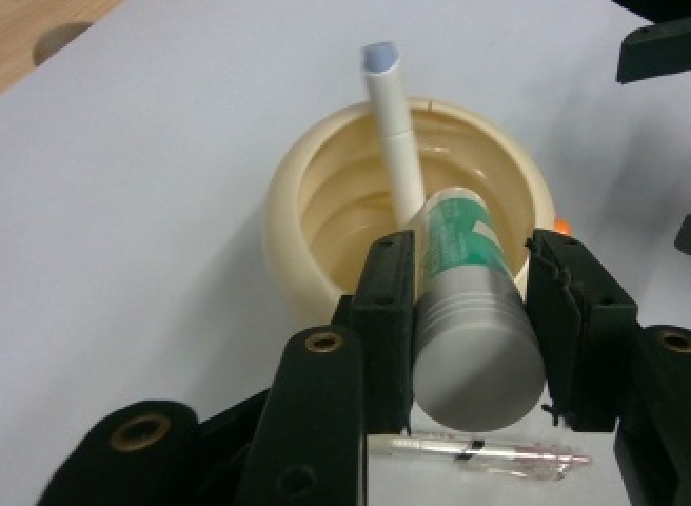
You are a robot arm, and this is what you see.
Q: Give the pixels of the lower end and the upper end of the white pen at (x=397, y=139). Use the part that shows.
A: (x=416, y=225) and (x=376, y=43)
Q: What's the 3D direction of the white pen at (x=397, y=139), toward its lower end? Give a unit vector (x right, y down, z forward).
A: (0.27, 0.80, 0.53)
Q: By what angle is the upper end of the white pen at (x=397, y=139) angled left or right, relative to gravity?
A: Left by 23°.
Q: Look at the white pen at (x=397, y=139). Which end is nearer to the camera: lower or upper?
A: The upper end.
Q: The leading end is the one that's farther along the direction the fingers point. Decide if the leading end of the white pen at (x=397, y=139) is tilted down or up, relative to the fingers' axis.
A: Down.
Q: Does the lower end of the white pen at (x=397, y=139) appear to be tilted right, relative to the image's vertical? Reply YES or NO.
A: YES
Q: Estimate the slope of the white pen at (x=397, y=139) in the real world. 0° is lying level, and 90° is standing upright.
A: 54°.
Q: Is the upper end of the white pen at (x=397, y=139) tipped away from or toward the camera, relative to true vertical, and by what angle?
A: Away from the camera by 31°.
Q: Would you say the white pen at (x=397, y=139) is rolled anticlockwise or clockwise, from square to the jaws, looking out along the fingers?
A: Anticlockwise.
